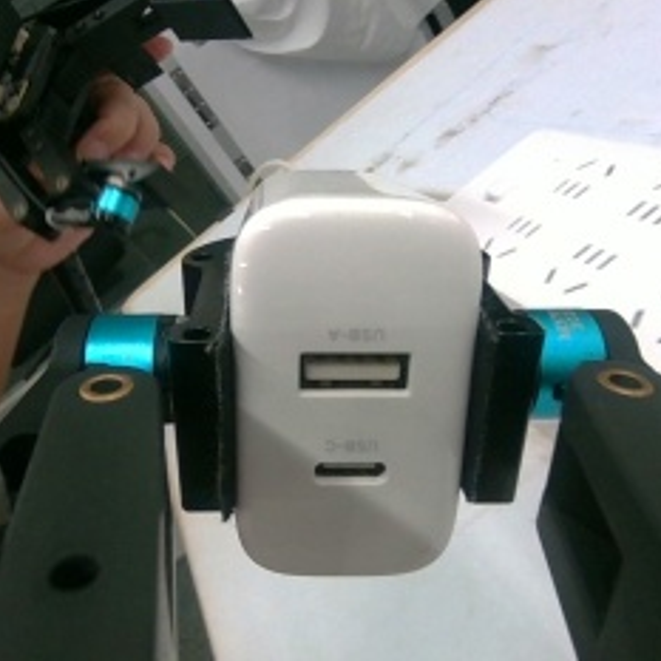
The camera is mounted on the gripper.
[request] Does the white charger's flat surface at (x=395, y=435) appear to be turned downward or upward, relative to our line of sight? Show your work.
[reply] Normal (right, down, forward): [0.06, 0.30, -0.95]
Result: Down
